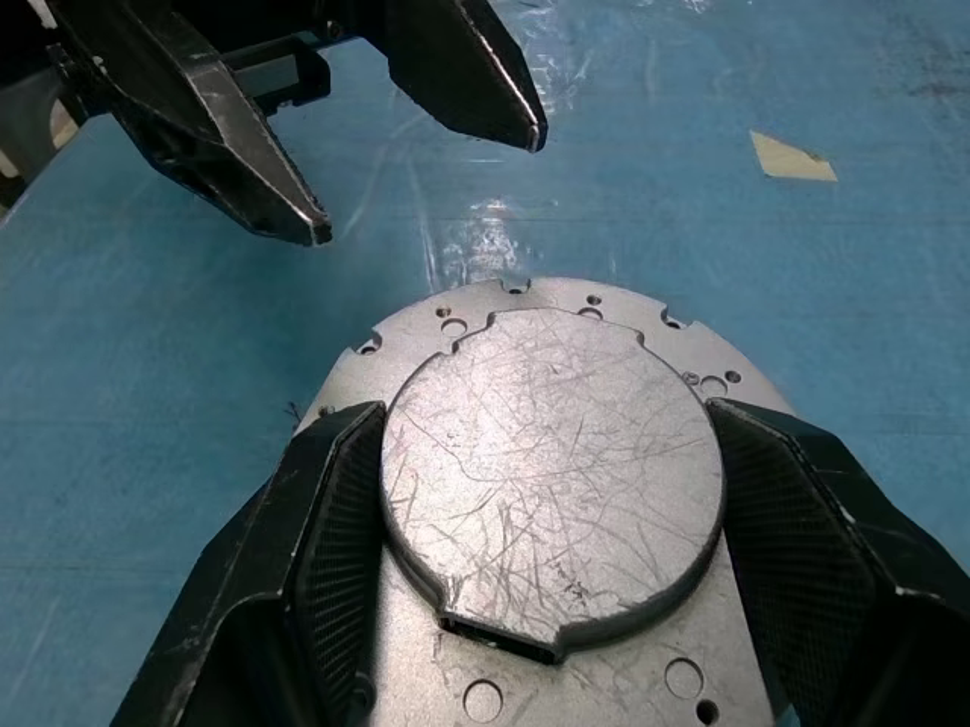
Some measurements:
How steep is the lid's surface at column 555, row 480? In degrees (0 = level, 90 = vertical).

2°

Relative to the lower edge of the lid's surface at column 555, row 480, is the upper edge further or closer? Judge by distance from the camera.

further

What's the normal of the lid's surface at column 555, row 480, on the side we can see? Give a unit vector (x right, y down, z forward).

x=-0.01, y=-0.63, z=-0.77

